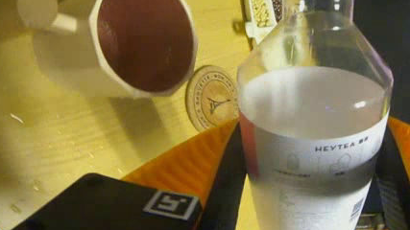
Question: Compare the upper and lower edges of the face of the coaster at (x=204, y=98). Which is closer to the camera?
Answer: The lower edge.

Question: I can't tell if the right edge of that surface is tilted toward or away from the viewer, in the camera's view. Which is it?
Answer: Away from the viewer.

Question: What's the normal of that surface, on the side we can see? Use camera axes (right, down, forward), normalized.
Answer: (0.67, -0.16, -0.73)

